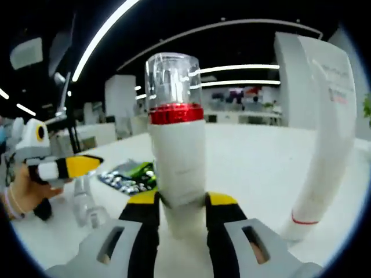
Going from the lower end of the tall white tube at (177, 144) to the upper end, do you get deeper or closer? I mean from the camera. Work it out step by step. Ends: upper (169, 52); lower (188, 236)
Axis, lower to upper (right, down, forward): [-0.09, -0.98, -0.19]
Result: Closer.
